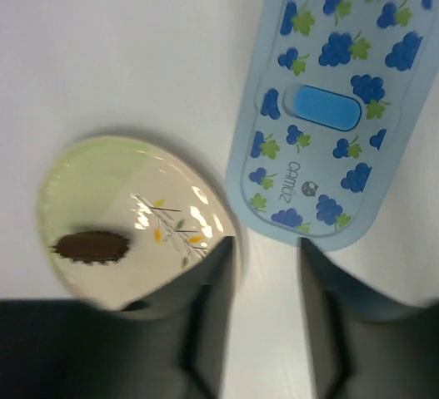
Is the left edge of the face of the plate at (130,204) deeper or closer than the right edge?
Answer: deeper
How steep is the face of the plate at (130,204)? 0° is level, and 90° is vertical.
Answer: 0°
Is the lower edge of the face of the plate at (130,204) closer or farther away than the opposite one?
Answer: farther away
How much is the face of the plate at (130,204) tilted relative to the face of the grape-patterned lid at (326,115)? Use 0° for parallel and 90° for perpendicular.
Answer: 3°
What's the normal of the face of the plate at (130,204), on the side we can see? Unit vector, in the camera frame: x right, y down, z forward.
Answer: [-0.34, 0.32, -0.88]
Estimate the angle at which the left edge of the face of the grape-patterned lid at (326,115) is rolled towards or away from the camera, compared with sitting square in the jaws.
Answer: away by 14°
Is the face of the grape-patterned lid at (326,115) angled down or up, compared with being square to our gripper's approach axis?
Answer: up
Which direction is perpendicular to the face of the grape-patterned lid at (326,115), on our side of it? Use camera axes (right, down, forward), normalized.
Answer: [-0.39, 0.31, -0.87]
